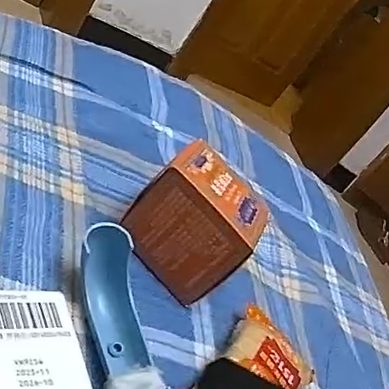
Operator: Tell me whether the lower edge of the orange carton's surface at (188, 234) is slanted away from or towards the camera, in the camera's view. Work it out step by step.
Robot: Normal (right, down, forward): x=-0.27, y=0.32, z=-0.91
Result: away from the camera
